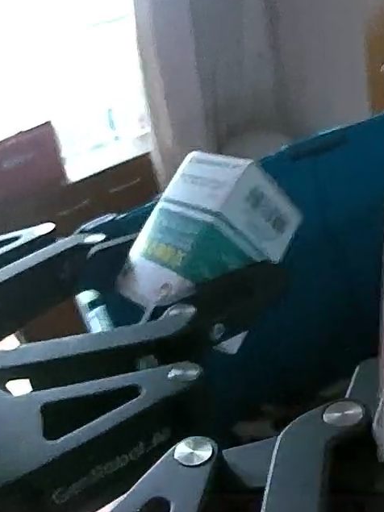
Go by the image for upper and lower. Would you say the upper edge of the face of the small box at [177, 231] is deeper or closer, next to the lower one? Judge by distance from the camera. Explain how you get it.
Normal (right, down, forward): (-0.68, -0.37, -0.63)
Result: Deeper.
